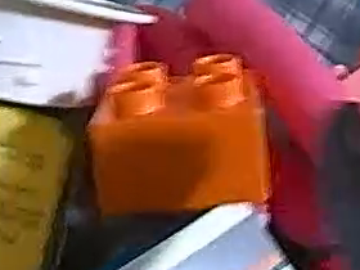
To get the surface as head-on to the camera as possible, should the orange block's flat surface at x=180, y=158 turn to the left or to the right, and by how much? Turn it right by 2 degrees.
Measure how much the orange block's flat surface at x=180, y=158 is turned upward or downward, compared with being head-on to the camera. Down by 16 degrees.
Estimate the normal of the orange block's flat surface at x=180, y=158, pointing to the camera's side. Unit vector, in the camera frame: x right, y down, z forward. [-0.04, 0.25, -0.97]
